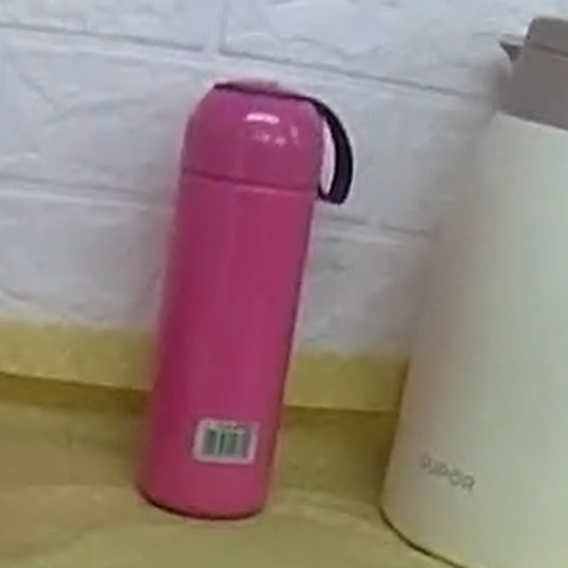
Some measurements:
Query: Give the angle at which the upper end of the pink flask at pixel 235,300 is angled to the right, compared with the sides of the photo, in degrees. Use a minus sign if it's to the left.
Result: 10
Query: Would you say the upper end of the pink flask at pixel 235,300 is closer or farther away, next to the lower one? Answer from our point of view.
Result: Closer
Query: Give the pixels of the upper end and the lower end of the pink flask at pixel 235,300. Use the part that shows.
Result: 272,84 and 199,517
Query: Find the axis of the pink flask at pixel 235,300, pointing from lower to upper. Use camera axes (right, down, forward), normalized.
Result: x=0.17, y=-0.98, z=-0.13
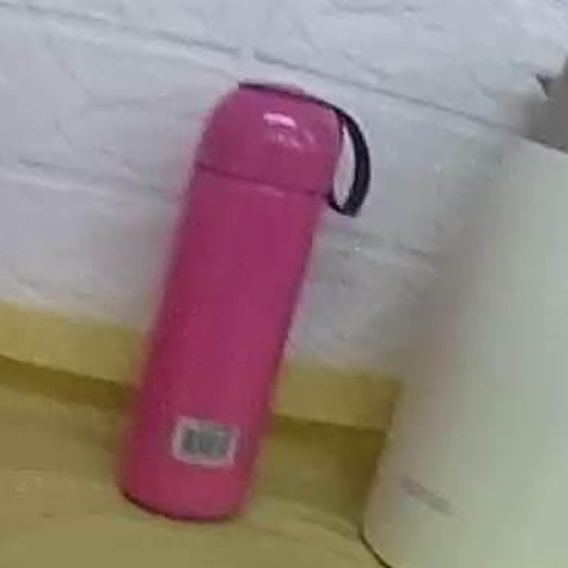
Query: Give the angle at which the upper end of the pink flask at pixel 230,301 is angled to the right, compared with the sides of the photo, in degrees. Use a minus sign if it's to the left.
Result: 16
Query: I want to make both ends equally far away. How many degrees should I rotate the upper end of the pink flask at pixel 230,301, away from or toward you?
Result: Turn it away from me by 8 deg
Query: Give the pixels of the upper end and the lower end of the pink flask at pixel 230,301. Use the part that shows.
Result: 296,90 and 173,517
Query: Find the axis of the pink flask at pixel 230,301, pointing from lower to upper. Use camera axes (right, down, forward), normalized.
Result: x=0.27, y=-0.96, z=-0.10
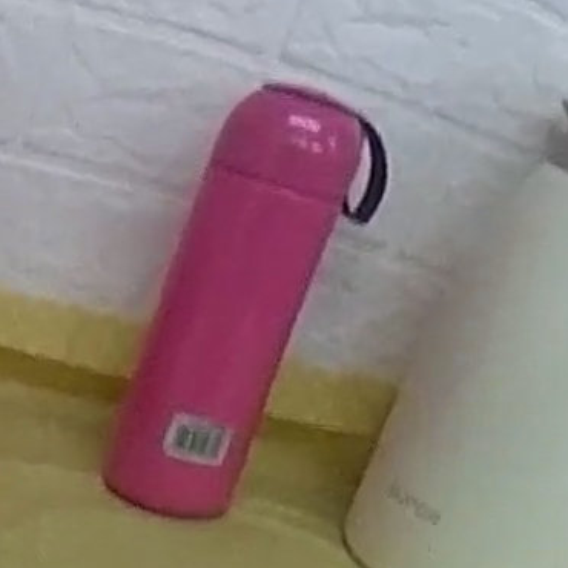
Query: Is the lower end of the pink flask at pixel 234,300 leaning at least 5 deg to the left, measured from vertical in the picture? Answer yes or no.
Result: Yes
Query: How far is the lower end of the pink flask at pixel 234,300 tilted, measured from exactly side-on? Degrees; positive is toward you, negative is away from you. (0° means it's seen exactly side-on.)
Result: -7
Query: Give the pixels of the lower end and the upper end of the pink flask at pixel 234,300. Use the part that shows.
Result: 156,513 and 323,93
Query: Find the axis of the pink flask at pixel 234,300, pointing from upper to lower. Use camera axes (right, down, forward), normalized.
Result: x=-0.35, y=0.93, z=0.09
